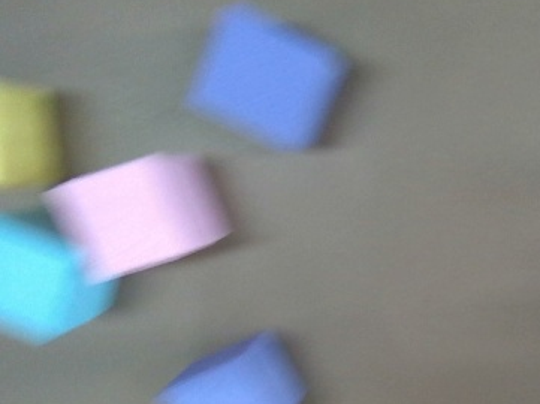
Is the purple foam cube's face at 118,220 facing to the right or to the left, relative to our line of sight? Left
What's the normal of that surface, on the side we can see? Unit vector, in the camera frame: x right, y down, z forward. (-0.27, 0.06, -0.96)
